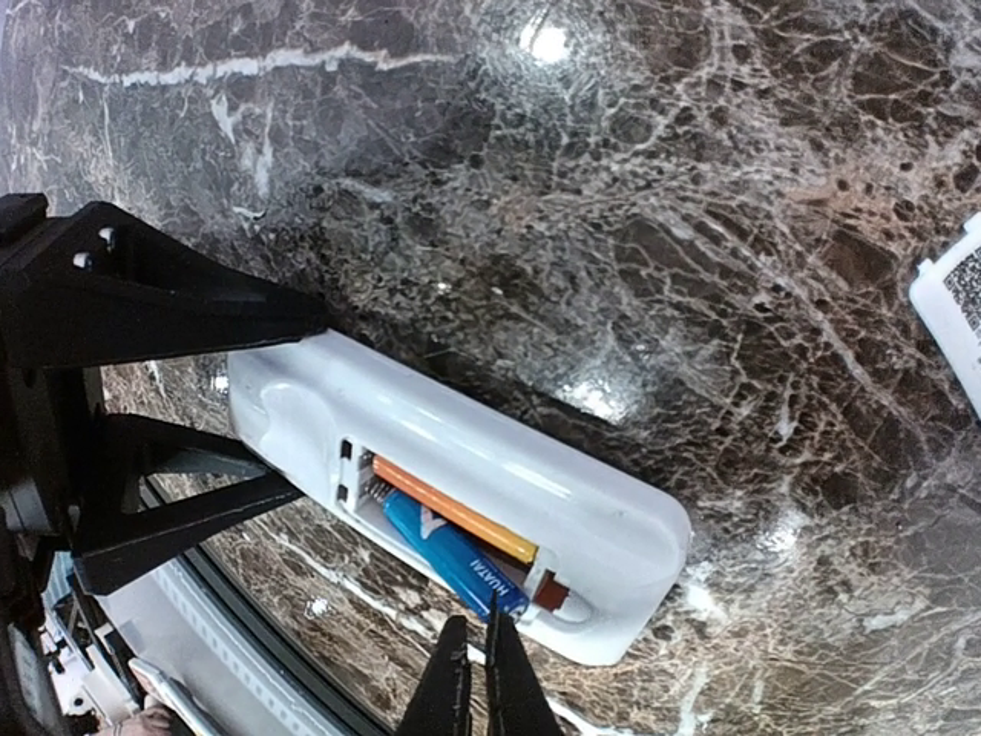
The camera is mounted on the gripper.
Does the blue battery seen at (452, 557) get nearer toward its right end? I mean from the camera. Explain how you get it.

Ends: right (517, 617); left (388, 494)
Axis, left to right (right, down, forward): [0.72, 0.53, -0.46]
Result: Yes

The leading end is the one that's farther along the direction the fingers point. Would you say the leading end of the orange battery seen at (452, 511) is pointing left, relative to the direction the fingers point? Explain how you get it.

Ends: left (372, 462); right (535, 557)
Axis, right to left (right, down, forward): [-0.85, -0.40, 0.35]
Fingers: [-0.02, -0.43, 0.90]
Result: Yes

